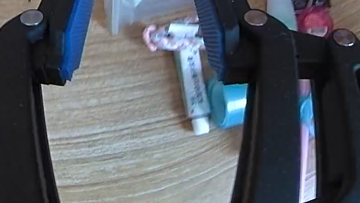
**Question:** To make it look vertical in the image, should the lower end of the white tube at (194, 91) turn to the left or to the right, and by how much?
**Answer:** Turn it 12° left

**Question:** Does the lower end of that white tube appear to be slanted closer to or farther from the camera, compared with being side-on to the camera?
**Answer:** Closer

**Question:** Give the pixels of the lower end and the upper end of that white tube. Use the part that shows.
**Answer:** (203, 134) and (184, 48)

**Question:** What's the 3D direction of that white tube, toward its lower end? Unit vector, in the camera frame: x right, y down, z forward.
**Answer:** (0.18, 0.97, -0.19)

